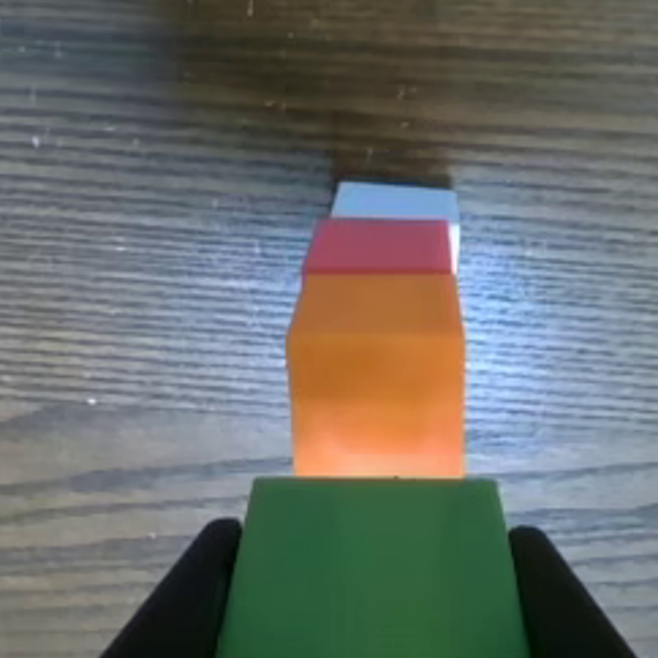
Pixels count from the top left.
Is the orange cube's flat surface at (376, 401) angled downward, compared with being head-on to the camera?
Yes.
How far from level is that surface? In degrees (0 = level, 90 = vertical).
8°.
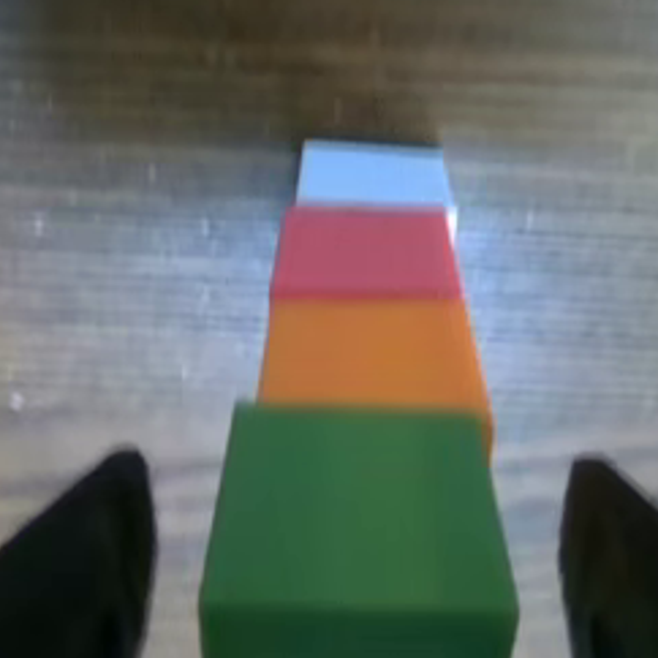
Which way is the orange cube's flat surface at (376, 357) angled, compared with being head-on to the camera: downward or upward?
Upward.
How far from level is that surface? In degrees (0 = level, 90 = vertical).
89°.
